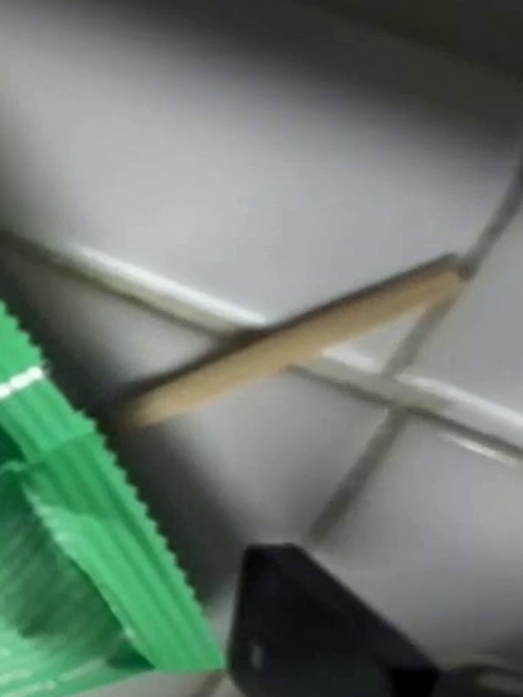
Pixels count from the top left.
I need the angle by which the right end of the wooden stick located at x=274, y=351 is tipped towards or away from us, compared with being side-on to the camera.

towards us by 2 degrees

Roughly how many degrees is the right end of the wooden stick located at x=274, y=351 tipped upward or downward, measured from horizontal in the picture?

upward by 24 degrees

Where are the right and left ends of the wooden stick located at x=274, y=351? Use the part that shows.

x=460, y=266 and x=112, y=425

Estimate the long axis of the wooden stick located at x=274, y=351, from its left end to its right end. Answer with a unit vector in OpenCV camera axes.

[0.90, -0.44, -0.05]

